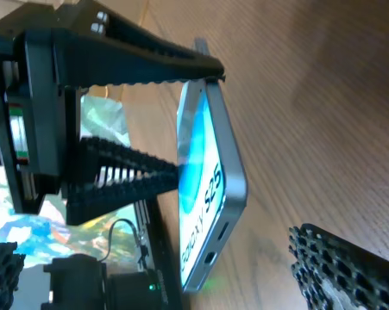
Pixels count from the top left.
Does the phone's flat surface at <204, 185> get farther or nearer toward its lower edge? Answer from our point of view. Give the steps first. Normal (right, down, forward): [-0.97, -0.14, -0.18]
Result: Nearer
